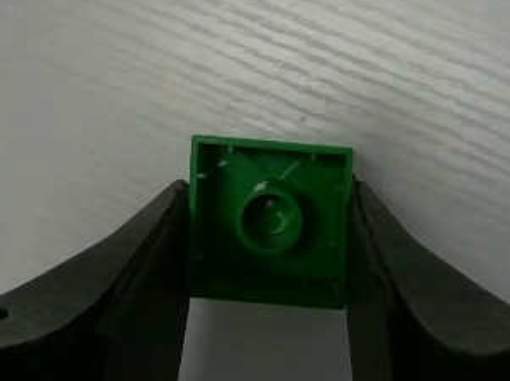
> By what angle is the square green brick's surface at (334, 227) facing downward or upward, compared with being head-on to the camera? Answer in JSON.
{"direction": "down", "degrees": 6}
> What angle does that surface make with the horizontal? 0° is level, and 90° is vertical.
5 deg
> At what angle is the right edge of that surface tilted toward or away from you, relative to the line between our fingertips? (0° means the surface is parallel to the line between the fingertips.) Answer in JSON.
{"direction": "none", "degrees": 0}
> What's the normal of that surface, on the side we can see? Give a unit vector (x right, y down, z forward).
[-0.07, 0.06, -1.00]
